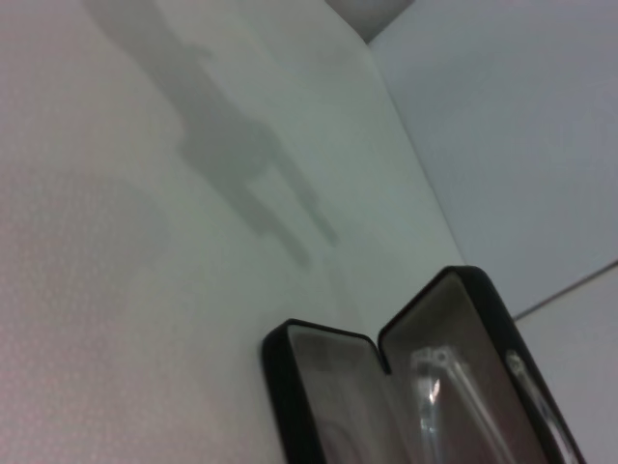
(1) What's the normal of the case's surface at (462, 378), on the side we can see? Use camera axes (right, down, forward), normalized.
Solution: [-0.84, 0.06, -0.53]
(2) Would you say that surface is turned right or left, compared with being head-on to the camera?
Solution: left
